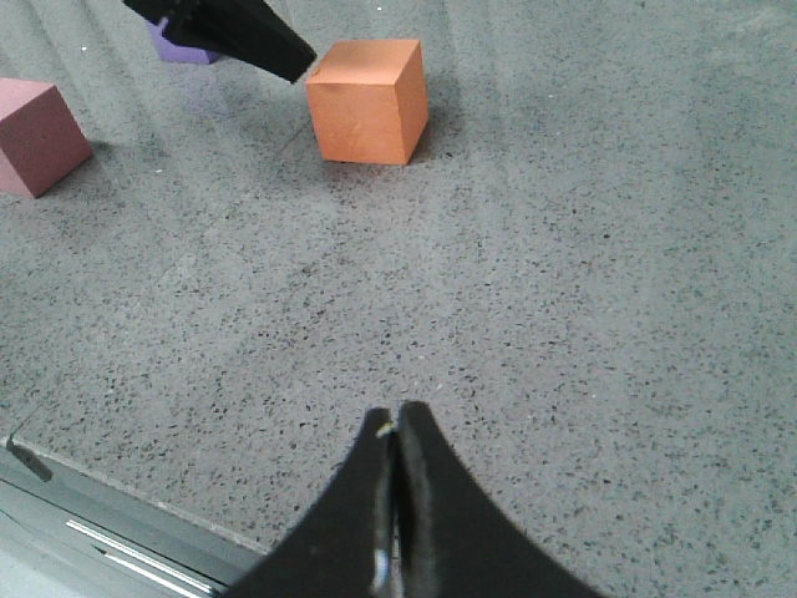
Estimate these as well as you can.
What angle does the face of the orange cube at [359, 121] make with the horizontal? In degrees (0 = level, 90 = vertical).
90 degrees

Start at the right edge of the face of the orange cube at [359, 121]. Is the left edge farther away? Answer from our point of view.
yes

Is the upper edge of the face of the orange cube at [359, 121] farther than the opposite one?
no

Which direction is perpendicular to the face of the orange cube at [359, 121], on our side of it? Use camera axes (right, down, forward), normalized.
[-0.28, 0.73, -0.63]

